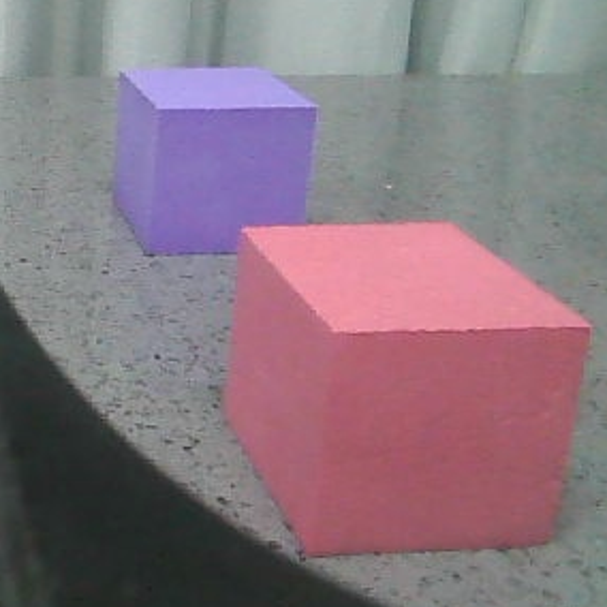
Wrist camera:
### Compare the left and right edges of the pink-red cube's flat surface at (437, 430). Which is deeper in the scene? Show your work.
Normal (right, down, forward): (0.34, 0.44, -0.83)
Result: right

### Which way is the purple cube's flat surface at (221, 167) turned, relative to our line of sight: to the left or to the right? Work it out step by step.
Normal (right, down, forward): (0.34, 0.46, -0.82)
Result: right

